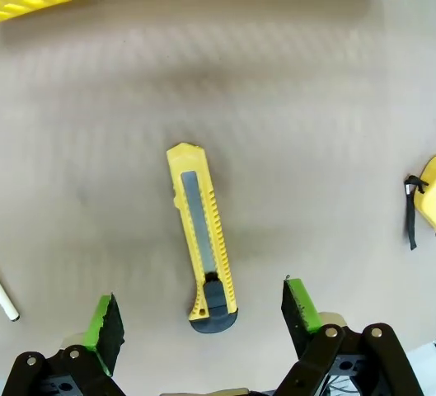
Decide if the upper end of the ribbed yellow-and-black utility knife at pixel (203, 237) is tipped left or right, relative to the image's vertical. Left.
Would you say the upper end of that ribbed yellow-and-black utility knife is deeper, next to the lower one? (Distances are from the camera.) No.
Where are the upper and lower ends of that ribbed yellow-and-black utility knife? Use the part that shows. (186, 142) and (219, 332)
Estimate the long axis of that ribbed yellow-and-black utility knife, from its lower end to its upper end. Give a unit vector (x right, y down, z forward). (-0.15, -0.94, -0.31)
